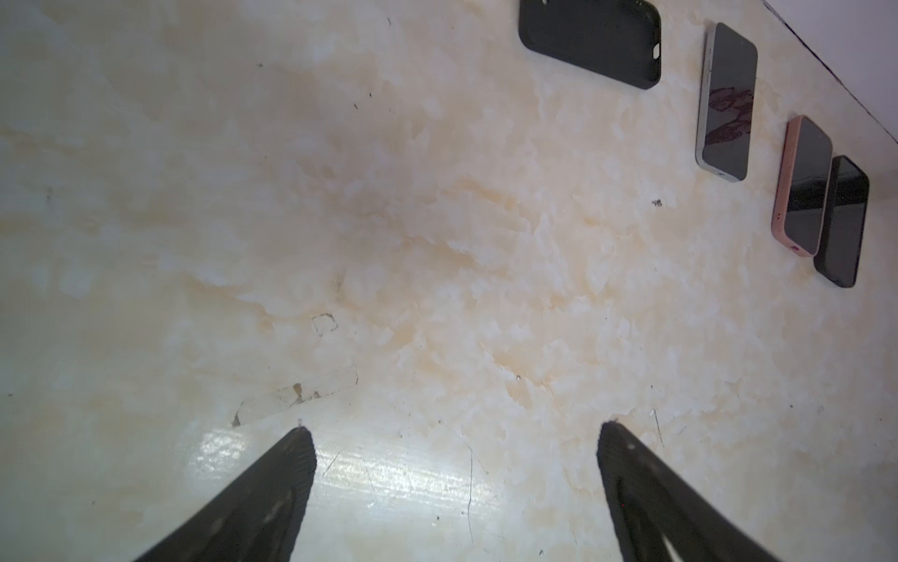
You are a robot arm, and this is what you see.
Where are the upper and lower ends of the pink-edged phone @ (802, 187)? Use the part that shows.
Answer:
(811, 113) and (794, 256)
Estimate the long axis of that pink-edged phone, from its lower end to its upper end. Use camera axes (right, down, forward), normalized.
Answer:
[0.28, -0.95, 0.10]
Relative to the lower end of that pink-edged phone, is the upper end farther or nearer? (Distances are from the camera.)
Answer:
Farther
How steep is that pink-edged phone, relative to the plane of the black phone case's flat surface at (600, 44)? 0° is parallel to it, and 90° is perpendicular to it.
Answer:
1 degree
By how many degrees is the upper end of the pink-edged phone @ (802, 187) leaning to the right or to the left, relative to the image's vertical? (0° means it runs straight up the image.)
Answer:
7 degrees right
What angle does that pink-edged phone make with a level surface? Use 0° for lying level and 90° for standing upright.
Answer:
1 degree
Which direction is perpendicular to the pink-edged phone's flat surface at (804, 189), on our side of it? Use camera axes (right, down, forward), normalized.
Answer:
[0.31, -0.01, -0.95]
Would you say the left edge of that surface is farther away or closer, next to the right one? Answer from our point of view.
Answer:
Closer
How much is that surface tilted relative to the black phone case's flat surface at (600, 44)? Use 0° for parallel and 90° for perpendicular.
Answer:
1 degree
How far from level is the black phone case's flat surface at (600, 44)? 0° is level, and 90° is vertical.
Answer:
0 degrees
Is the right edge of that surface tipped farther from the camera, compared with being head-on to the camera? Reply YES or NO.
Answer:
YES
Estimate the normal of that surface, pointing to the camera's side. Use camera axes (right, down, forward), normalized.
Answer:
[0.33, -0.02, -0.95]
